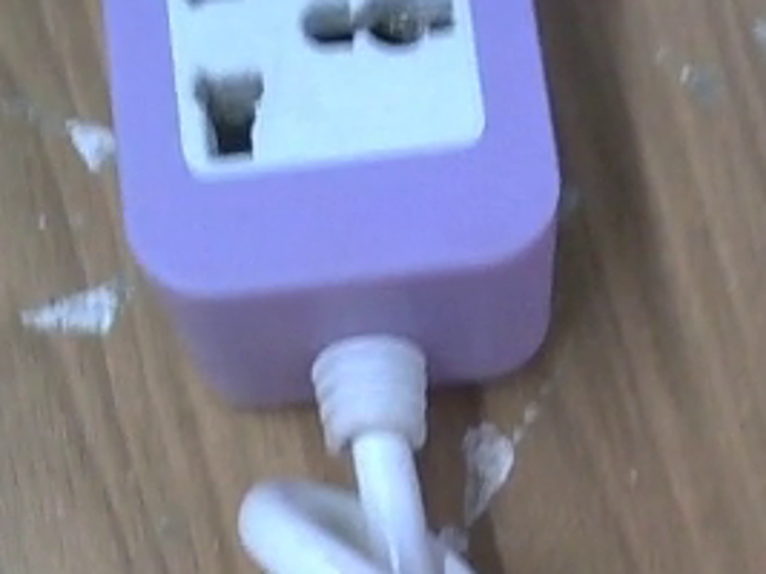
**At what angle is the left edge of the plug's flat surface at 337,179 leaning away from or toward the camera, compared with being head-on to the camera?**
5 degrees away

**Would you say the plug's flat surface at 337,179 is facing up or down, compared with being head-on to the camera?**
Up

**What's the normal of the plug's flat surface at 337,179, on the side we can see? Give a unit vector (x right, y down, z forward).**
x=-0.05, y=-0.44, z=-0.90

